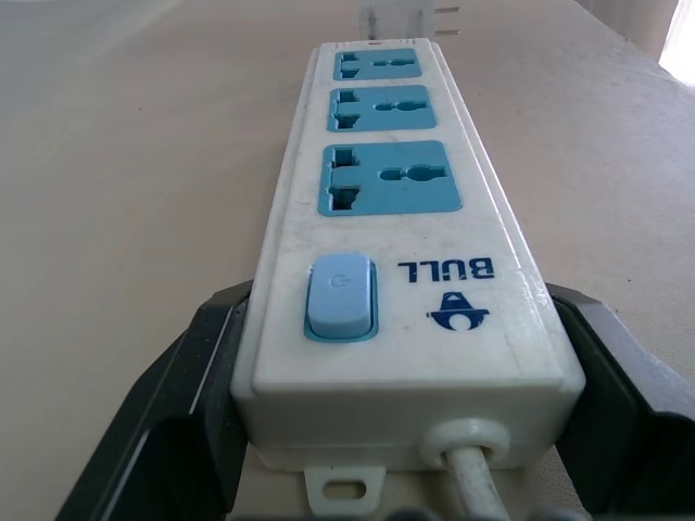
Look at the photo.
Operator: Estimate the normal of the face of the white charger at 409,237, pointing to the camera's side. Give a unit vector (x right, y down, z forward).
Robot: (-0.05, -0.72, -0.69)
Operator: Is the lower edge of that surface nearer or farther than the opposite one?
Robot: Nearer
